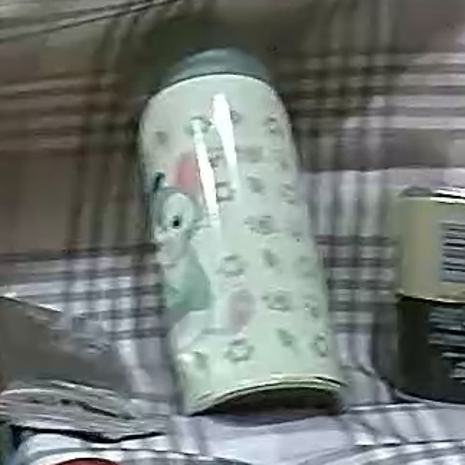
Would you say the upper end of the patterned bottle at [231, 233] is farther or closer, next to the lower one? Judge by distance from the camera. farther
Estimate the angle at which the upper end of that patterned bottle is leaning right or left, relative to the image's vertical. 10° left
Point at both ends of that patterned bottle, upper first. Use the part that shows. [197, 50] and [263, 420]
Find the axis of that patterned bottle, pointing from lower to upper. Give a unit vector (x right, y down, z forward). (-0.15, -0.88, 0.46)
